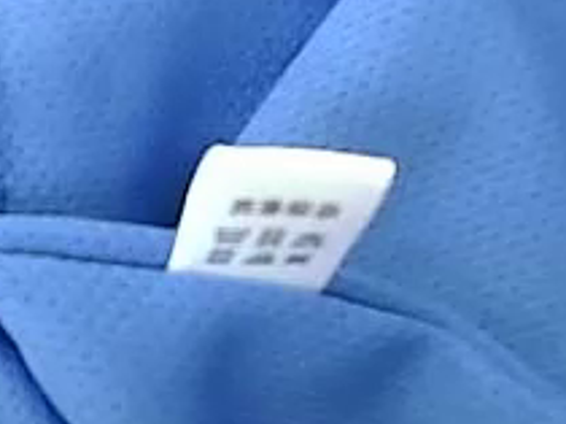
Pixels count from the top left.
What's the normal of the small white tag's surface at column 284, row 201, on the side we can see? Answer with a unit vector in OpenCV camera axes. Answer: (0.10, 0.80, -0.59)
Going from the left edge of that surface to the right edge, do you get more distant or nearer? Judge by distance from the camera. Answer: More distant.
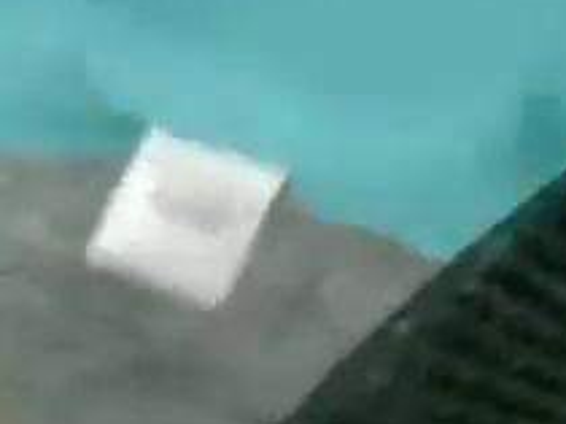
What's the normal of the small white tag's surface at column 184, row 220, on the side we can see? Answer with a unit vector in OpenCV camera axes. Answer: (-0.35, 0.67, -0.66)
